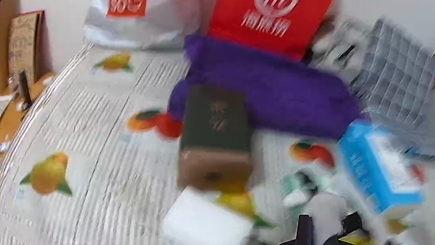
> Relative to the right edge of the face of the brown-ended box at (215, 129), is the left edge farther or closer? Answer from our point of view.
Closer.
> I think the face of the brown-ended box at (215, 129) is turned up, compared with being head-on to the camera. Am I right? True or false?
True.
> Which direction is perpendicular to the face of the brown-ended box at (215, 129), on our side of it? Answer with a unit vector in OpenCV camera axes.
(0.17, -0.71, -0.68)
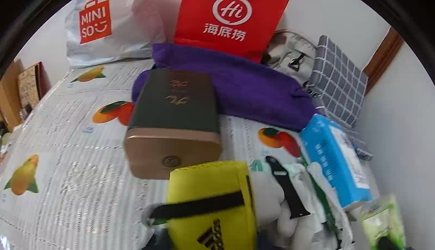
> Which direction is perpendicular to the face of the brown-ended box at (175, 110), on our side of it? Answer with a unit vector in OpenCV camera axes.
(0.25, -0.71, -0.66)
